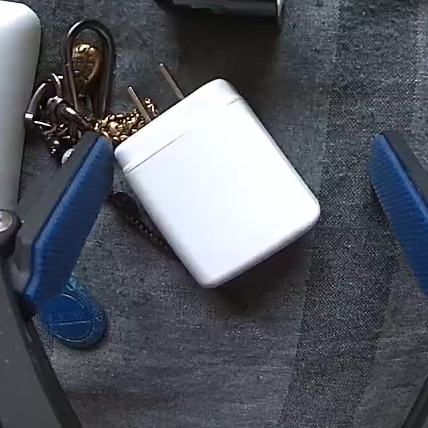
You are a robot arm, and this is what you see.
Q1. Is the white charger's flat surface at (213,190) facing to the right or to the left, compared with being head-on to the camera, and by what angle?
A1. 10° to the left

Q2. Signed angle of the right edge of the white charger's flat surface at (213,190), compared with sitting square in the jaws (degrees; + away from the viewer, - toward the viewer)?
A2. -6

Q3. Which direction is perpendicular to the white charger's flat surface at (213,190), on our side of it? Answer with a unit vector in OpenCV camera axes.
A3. [-0.17, 0.16, -0.97]

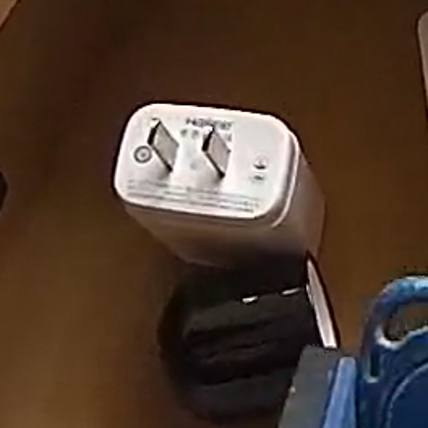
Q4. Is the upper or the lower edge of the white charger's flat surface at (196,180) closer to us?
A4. The lower edge

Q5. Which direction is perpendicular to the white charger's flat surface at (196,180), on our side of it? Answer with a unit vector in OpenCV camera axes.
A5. [-0.26, -0.30, -0.92]

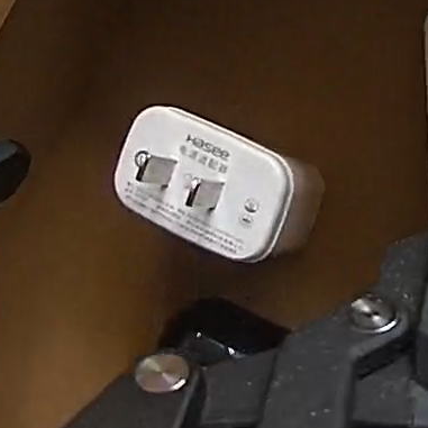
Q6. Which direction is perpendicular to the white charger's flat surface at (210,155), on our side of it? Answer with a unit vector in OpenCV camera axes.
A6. [-0.33, 0.02, -0.94]

